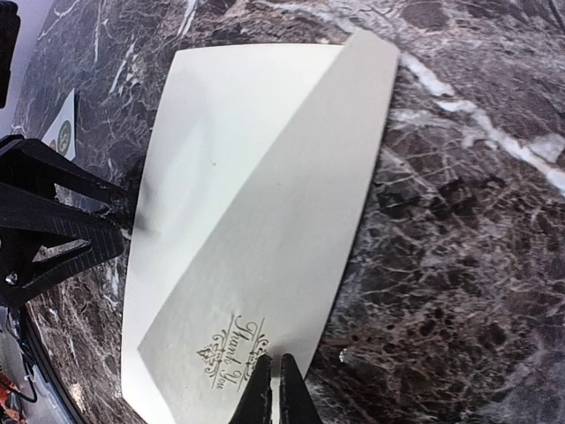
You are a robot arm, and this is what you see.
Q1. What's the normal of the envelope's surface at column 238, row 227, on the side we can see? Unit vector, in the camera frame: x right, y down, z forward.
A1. x=-0.50, y=-0.04, z=-0.87

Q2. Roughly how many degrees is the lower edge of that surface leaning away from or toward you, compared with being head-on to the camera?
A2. 0 degrees.

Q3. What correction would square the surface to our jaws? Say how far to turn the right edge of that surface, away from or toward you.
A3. Turn it 31 degrees away from me.

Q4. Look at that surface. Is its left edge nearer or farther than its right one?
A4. Farther.

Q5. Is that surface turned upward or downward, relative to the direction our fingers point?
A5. Up.

